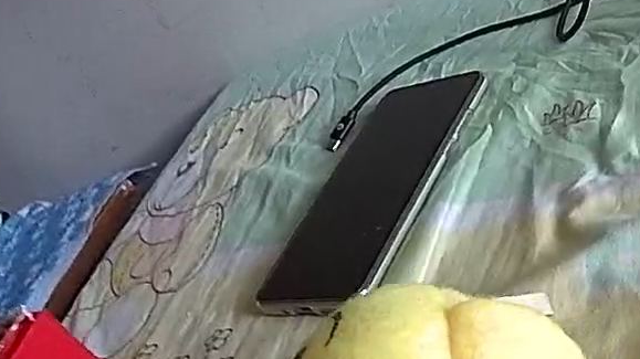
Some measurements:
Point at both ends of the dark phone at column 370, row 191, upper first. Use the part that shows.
column 461, row 60 and column 282, row 323

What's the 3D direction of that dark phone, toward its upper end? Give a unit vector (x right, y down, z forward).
(0.51, -0.71, 0.48)

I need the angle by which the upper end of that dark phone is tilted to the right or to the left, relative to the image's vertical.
To the right by 34 degrees

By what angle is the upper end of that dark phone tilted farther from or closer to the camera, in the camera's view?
Farther from the camera by 32 degrees

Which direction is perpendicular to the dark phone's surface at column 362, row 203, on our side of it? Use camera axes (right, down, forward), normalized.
(-0.57, -0.70, -0.43)

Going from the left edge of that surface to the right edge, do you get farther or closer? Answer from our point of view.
Closer

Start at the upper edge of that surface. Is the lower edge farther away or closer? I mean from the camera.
Closer

